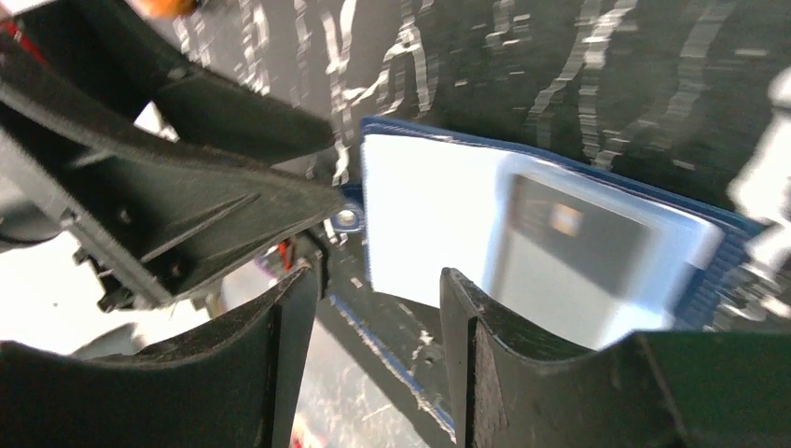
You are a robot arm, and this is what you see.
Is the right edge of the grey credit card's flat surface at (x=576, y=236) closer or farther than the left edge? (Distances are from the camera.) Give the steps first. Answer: Normal (right, down, forward): x=-0.71, y=0.36, z=-0.60
Result: Closer.
